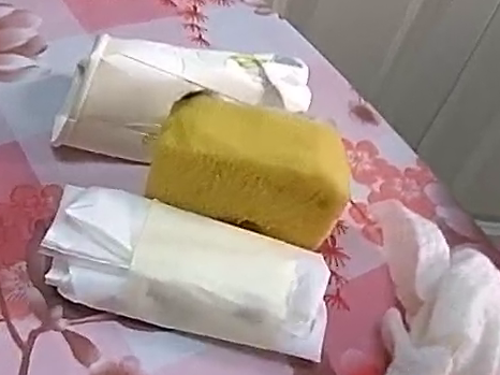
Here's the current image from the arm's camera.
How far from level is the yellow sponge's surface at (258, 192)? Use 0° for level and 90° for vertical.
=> 84 degrees.
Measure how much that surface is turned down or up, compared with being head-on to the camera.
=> Down by 42 degrees.
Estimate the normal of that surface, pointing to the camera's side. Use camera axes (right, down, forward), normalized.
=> x=-0.04, y=0.67, z=-0.75
